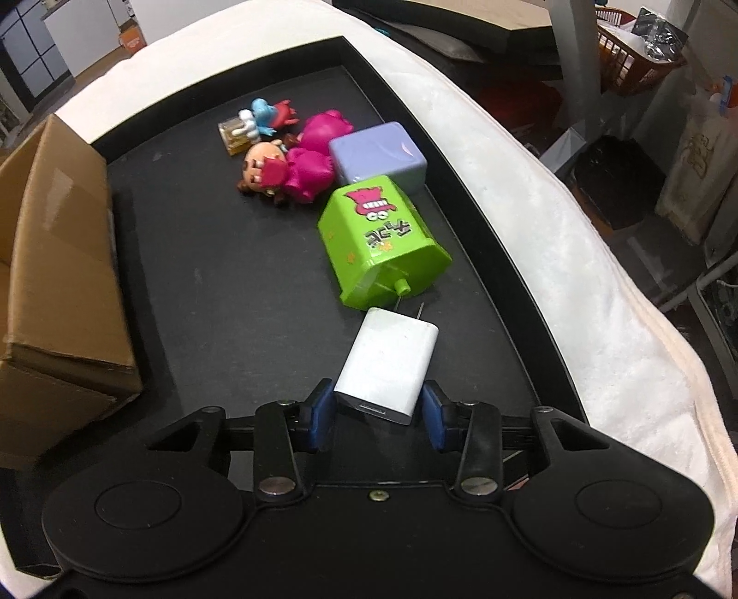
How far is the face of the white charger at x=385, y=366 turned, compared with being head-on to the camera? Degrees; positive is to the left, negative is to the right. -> 0
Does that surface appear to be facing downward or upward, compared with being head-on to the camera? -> Upward
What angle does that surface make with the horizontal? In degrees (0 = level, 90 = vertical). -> 5 degrees
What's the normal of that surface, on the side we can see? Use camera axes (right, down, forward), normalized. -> x=-0.05, y=-0.46, z=-0.89
